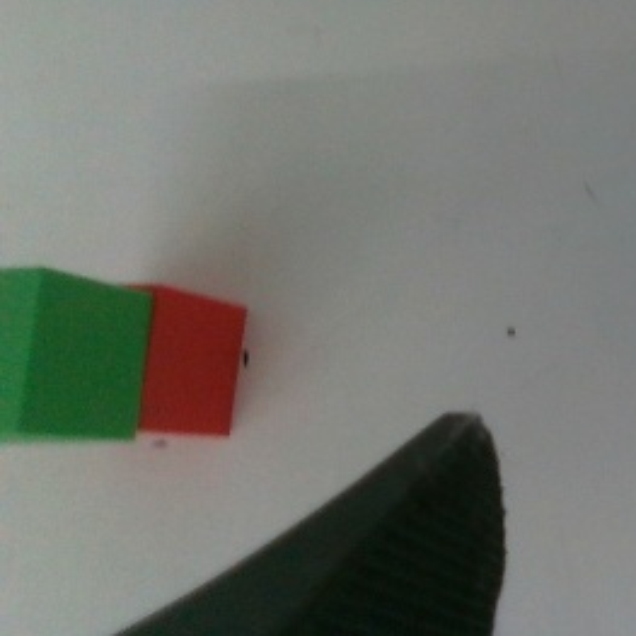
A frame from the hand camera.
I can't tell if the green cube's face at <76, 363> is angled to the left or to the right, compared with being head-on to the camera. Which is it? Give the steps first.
Normal (right, down, forward): [0.82, -0.09, -0.57]
Result: right
